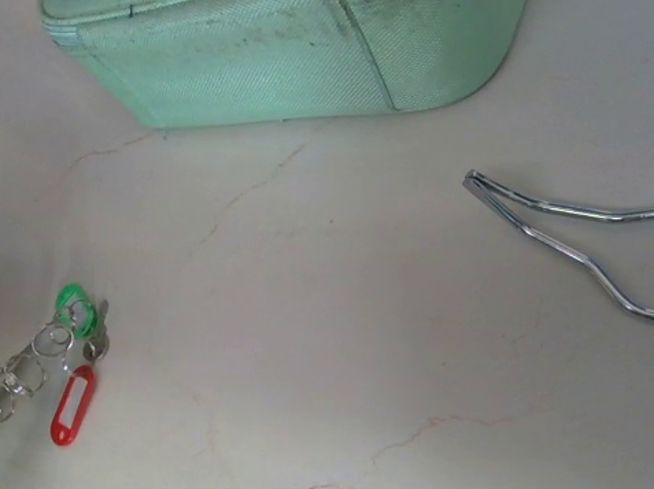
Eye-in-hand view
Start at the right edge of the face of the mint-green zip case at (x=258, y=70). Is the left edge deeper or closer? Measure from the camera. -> Deeper
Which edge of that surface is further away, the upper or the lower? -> Lower
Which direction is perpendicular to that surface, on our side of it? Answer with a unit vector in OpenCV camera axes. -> [-0.27, 0.88, -0.38]
